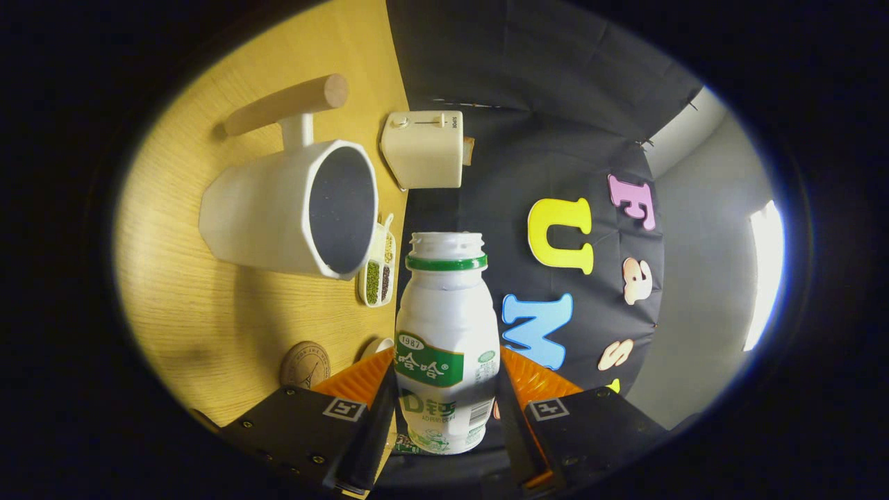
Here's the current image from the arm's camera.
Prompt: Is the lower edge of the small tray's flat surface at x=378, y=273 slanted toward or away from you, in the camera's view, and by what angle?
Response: 3° away

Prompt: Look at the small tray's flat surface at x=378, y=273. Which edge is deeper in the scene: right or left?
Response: right

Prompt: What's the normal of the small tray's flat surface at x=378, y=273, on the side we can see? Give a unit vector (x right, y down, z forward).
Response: [0.99, 0.00, -0.13]

